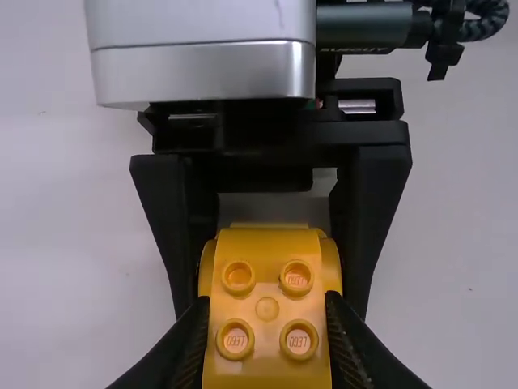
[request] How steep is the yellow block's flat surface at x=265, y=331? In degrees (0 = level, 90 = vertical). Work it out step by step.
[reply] Normal (right, down, forward): x=-0.02, y=-0.45, z=-0.89
Up: x=-0.06, y=-0.58, z=-0.81
Result: 9 degrees.
